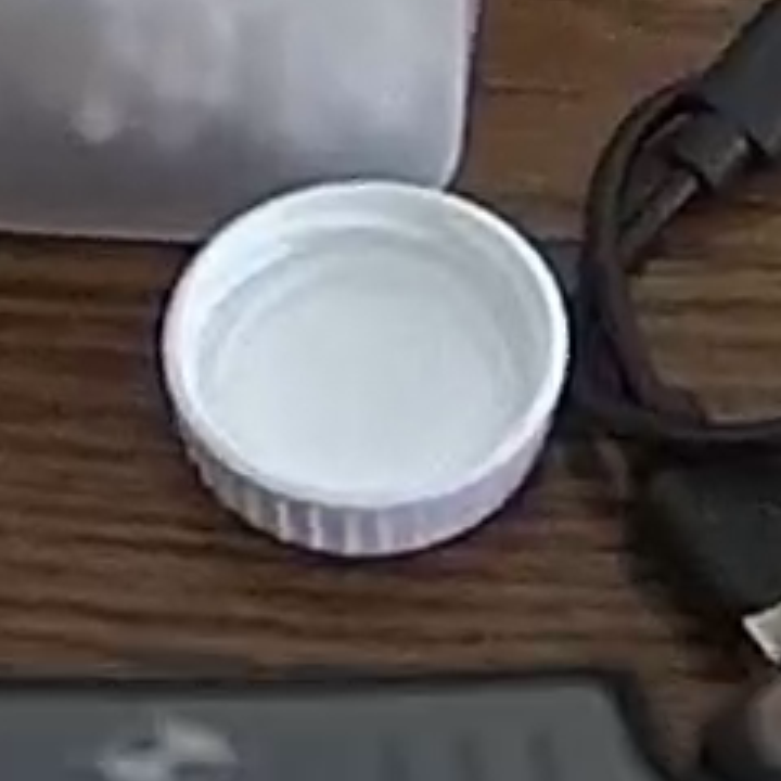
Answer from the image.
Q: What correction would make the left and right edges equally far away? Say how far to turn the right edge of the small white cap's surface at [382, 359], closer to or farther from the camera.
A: turn it farther from the camera by 2 degrees
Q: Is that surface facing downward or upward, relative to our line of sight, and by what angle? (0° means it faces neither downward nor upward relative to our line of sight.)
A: upward by 28 degrees
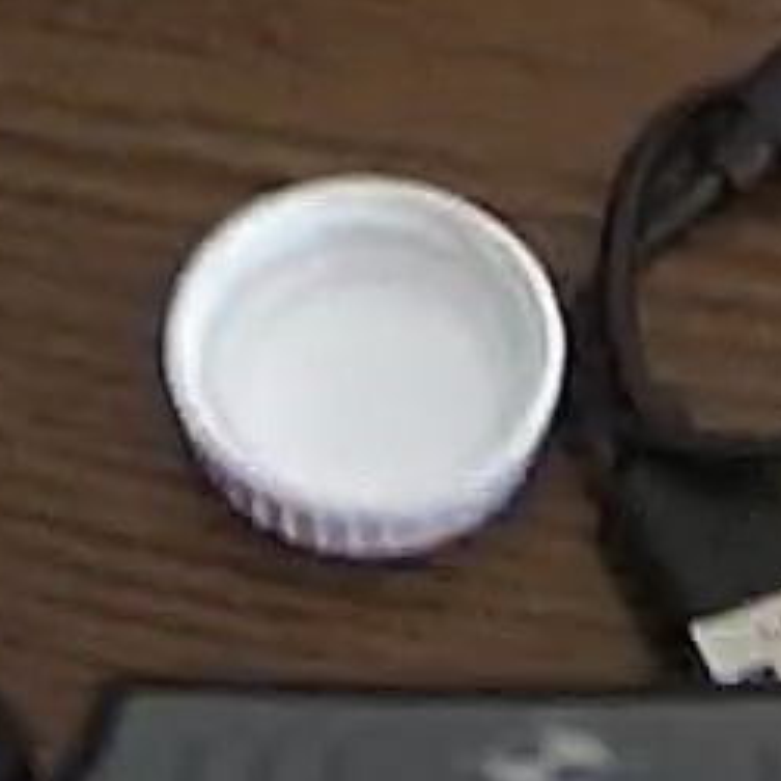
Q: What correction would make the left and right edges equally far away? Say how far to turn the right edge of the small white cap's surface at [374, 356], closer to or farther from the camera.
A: turn it farther from the camera by 3 degrees
